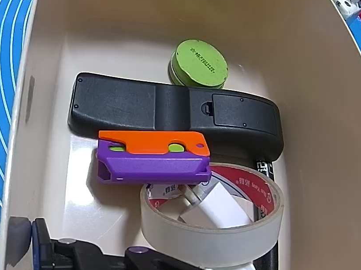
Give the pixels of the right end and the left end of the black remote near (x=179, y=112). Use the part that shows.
(x=285, y=132) and (x=70, y=97)
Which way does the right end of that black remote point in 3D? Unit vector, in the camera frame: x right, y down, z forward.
x=0.97, y=0.14, z=0.21
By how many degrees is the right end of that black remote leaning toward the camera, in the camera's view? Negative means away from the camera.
-13
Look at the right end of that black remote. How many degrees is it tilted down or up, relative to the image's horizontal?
Down by 9°
